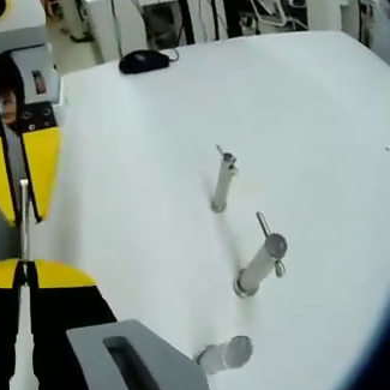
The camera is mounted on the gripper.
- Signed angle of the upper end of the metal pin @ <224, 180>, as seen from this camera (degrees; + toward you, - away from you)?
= 45
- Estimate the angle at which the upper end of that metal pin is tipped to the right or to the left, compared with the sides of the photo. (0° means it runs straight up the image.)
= right by 13°
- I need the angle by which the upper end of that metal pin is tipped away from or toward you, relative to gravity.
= away by 1°
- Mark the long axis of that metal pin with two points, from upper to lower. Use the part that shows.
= <231, 148> and <216, 211>
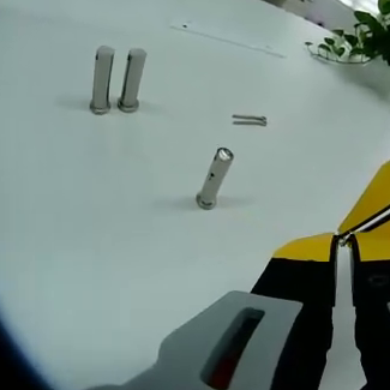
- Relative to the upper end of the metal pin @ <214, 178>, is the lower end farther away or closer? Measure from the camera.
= farther away
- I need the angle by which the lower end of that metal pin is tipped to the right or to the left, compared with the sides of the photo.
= left by 23°
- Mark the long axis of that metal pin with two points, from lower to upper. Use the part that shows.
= <202, 208> and <227, 149>
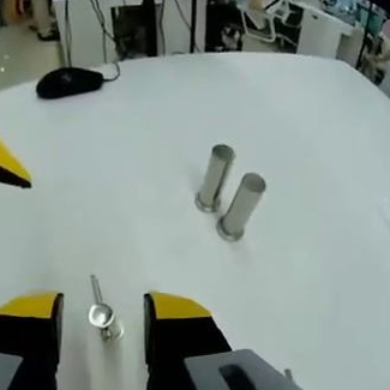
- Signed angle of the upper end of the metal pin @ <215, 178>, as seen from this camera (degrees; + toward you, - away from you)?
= 45
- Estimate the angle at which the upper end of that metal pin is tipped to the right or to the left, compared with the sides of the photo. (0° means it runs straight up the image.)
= right by 17°
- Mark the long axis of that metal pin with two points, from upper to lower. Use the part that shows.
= <224, 144> and <203, 211>
